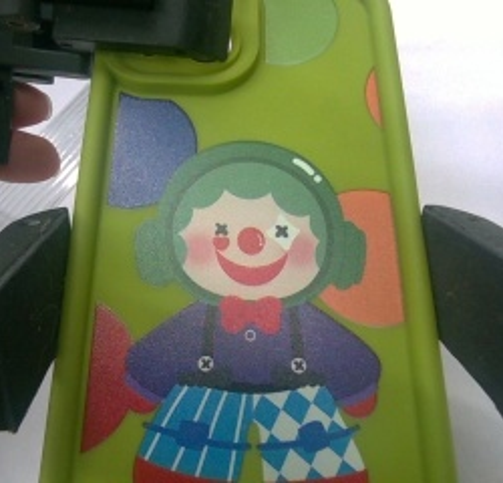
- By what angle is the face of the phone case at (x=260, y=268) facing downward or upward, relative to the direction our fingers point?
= up by 37 deg
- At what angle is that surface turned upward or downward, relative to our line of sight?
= up by 16 deg
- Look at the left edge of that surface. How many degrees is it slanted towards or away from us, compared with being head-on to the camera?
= towards by 4 deg
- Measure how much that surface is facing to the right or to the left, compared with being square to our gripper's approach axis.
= left by 3 deg
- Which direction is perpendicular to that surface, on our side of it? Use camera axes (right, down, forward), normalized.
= [0.04, -0.33, -0.94]
